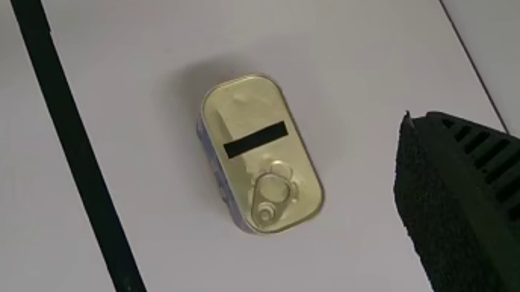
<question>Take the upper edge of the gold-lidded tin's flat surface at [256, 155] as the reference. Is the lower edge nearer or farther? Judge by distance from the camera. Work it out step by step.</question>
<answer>Normal (right, down, forward): [0.19, -0.17, -0.97]
Result: Nearer</answer>
